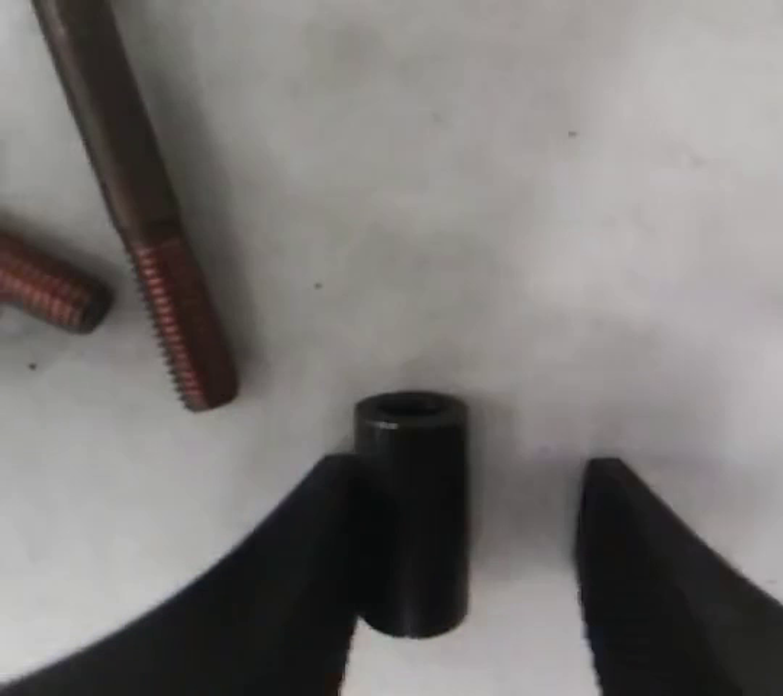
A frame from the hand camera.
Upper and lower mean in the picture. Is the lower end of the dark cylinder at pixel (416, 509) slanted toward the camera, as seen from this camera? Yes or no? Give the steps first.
Ends: lower (418, 638); upper (414, 391)
Axis, upper to lower (right, down, forward): [0.02, 0.98, 0.19]
Result: No

